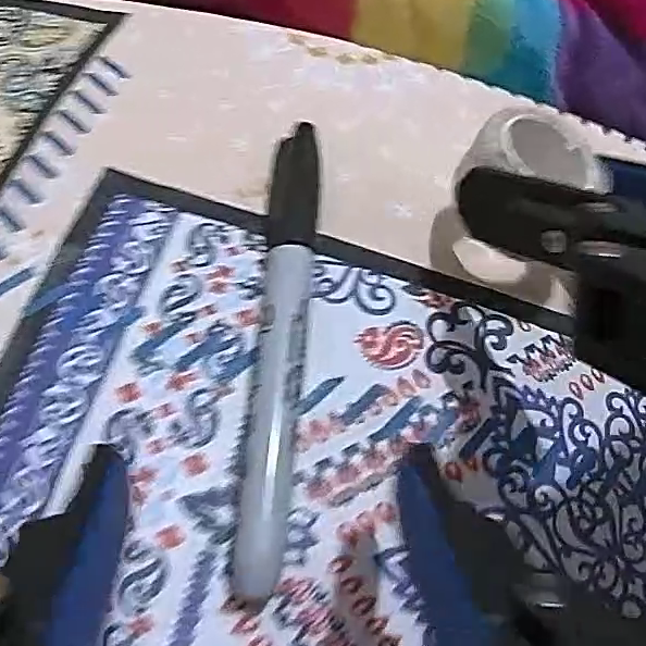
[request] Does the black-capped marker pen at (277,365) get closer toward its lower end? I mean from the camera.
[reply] yes
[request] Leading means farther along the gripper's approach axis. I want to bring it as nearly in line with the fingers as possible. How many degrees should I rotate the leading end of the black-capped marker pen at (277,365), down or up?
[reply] turn it 41 deg down
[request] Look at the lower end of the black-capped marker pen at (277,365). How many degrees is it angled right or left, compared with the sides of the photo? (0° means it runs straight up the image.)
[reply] 5 deg left
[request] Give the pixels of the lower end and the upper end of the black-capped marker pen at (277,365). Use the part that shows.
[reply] (255,607) and (299,122)
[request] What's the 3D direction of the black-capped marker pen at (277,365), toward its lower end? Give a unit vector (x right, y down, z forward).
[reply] [-0.04, 0.85, -0.52]
